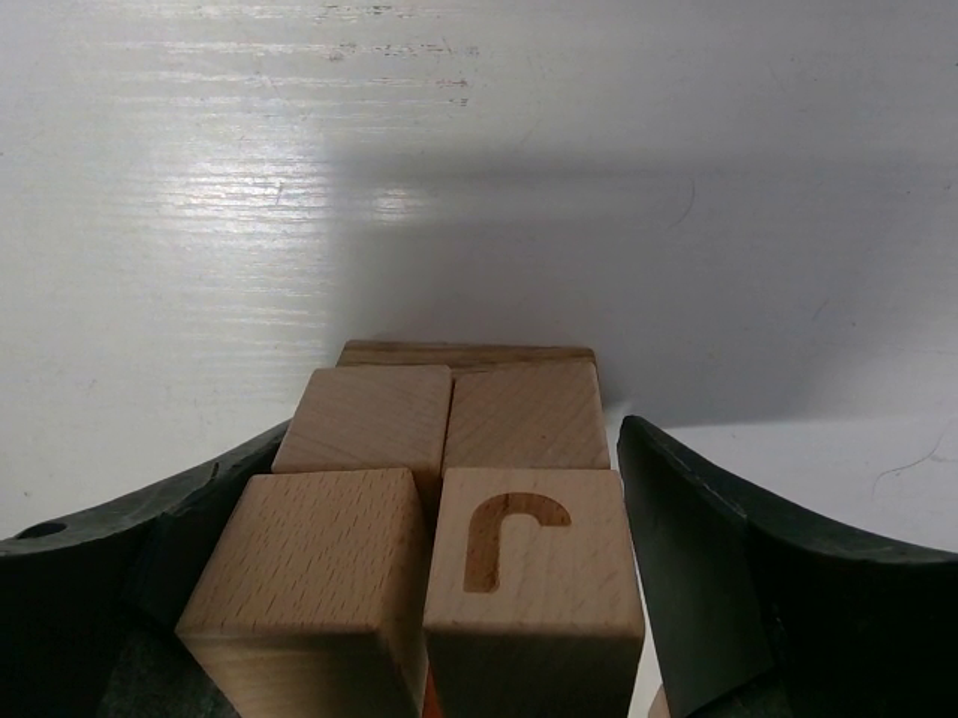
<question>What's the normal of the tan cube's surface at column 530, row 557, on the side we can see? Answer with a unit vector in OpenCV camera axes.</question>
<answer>(-0.04, -0.80, -0.60)</answer>
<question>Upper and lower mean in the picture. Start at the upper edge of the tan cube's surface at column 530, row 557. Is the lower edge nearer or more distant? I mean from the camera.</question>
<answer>nearer</answer>
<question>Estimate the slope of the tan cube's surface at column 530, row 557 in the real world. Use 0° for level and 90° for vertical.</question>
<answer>89 degrees</answer>
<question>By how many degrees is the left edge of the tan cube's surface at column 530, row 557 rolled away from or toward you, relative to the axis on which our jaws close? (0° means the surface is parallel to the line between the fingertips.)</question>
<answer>1 degree away from me</answer>
